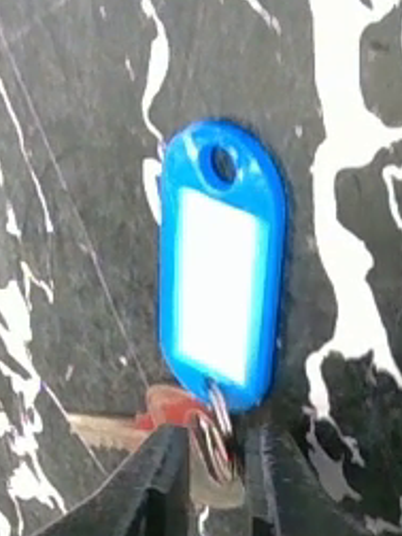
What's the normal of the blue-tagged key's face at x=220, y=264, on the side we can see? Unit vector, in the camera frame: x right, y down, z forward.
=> [-0.71, 0.33, -0.63]
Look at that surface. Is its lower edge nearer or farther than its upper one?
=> farther
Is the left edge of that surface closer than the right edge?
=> nope
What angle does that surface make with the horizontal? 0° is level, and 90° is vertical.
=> 2°
